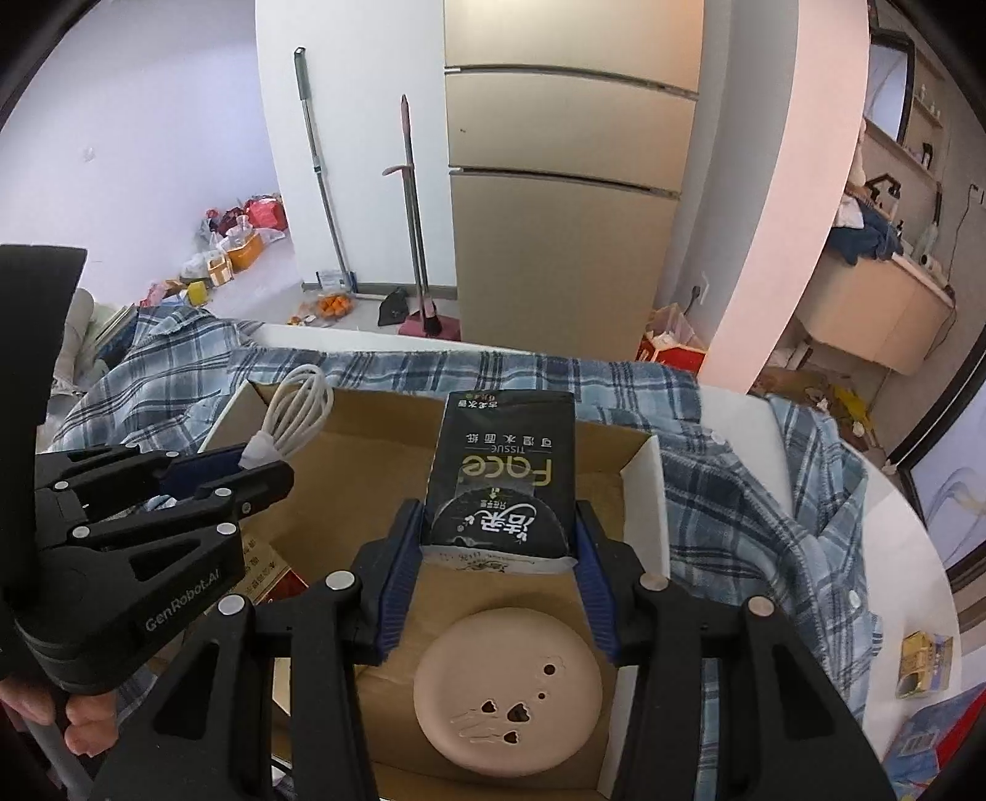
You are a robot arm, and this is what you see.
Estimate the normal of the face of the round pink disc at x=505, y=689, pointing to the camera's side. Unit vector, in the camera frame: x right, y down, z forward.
x=0.02, y=-0.63, z=-0.77
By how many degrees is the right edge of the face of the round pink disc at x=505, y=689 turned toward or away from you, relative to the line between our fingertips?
Away by 1°
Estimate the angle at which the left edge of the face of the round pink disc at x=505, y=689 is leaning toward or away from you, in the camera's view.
Toward by 3°
